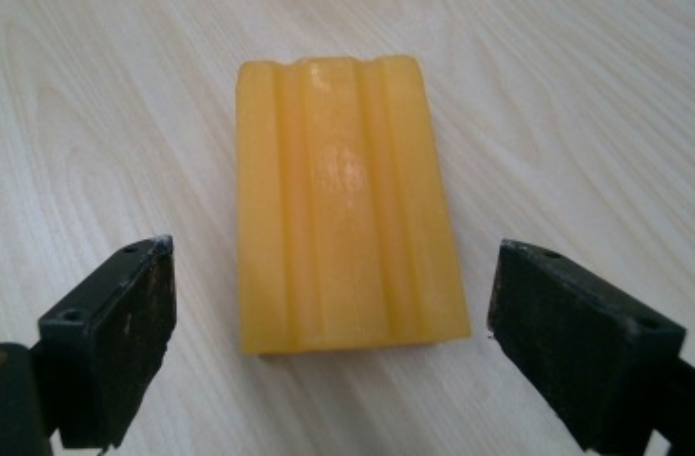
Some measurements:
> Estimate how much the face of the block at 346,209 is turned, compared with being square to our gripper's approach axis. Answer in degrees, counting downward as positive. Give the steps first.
Normal (right, down, forward): x=0.15, y=-0.28, z=-0.95
Fingers: x=-0.13, y=-0.31, z=0.94
Result: -34
